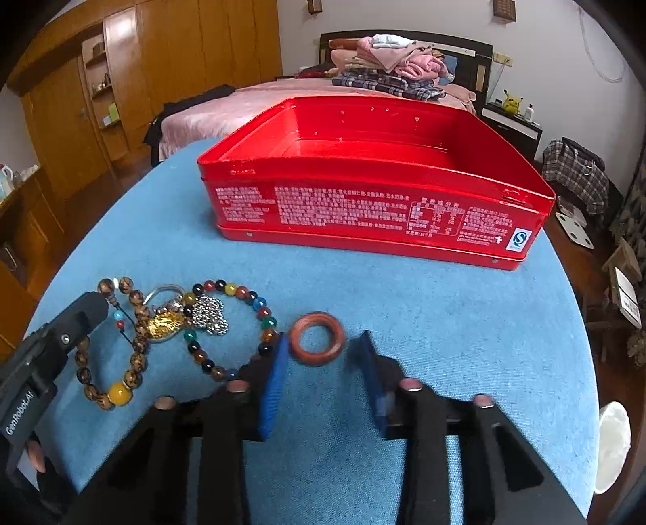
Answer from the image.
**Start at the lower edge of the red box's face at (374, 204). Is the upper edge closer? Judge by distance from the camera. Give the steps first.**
Normal (right, down, forward): [-0.19, 0.72, -0.67]
Result: Yes.

